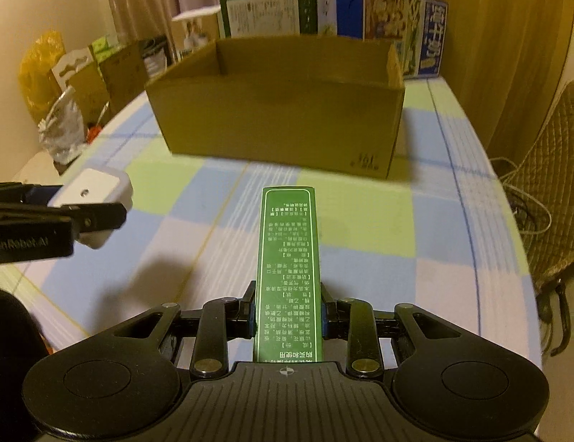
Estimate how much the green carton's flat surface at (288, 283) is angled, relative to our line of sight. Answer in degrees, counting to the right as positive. -2
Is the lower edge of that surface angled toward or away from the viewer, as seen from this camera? Toward the viewer.
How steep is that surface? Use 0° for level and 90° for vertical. 5 degrees.
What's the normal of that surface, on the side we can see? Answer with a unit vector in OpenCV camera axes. [-0.04, -0.55, -0.83]
